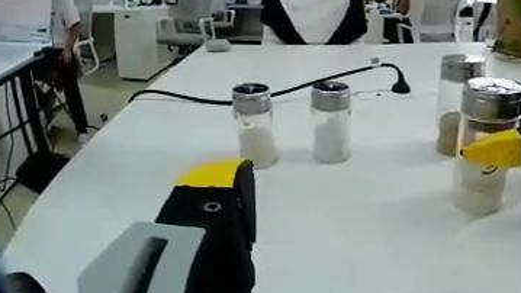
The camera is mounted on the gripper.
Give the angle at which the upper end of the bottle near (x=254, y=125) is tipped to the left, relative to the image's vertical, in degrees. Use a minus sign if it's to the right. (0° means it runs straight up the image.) 7
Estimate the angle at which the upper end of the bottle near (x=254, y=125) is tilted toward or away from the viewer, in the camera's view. 22 deg toward
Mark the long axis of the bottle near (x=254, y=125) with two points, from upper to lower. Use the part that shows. (x=250, y=83) and (x=260, y=167)
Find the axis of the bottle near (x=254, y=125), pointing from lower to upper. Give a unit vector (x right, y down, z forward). [-0.09, -0.90, -0.43]
